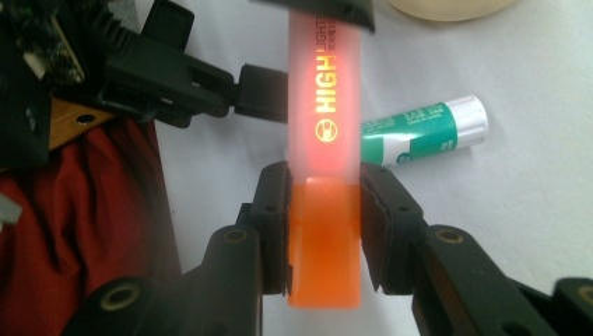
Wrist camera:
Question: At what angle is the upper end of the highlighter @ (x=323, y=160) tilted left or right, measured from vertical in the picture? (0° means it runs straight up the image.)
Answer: 0°

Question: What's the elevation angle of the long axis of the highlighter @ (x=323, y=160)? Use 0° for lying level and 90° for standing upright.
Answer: 5°

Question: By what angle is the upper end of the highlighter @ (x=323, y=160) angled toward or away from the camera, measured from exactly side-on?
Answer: 7° away

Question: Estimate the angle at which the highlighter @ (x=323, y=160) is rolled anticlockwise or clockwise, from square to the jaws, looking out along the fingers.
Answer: 0°

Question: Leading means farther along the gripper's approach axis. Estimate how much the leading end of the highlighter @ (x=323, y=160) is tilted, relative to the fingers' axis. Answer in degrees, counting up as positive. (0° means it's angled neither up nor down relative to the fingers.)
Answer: 68

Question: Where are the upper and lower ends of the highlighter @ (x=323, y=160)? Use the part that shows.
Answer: (x=322, y=8) and (x=325, y=308)

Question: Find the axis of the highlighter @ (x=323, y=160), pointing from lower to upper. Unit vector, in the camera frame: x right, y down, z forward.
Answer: x=0.00, y=-1.00, z=0.08

